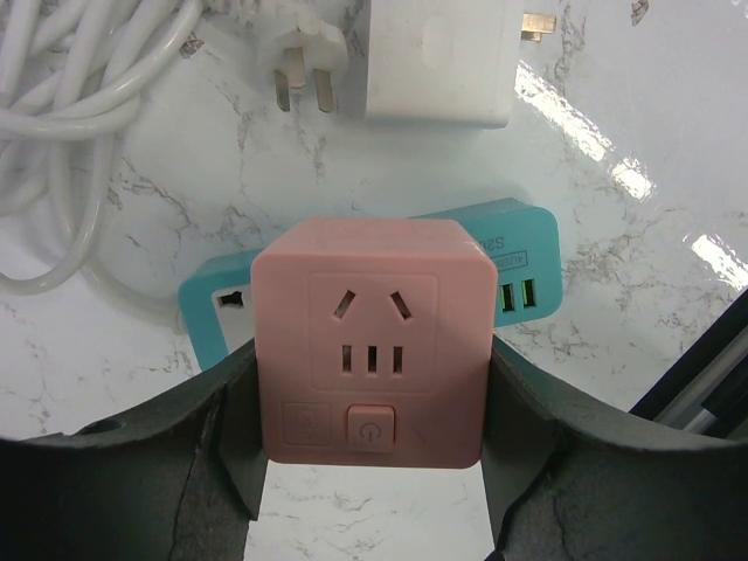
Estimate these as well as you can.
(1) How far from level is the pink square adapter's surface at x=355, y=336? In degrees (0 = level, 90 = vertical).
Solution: 6 deg
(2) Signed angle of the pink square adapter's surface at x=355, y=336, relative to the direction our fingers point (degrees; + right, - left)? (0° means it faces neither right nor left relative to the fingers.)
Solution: -1
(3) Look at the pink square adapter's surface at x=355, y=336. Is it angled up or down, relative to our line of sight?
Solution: down
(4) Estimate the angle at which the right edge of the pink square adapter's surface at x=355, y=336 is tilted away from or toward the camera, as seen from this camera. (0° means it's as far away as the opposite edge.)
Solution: toward by 4 deg
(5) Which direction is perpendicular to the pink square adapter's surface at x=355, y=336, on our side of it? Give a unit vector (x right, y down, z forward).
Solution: [-0.04, 0.22, -0.98]
